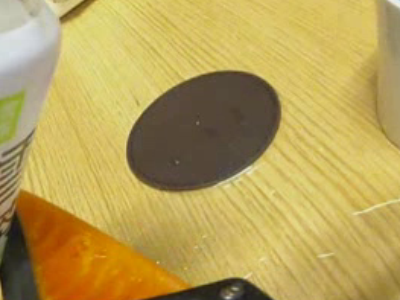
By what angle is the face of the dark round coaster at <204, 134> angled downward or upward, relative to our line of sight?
Upward by 37 degrees
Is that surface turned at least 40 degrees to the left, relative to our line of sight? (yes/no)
No
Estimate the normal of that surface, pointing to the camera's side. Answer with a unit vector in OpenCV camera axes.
x=-0.27, y=-0.56, z=-0.78
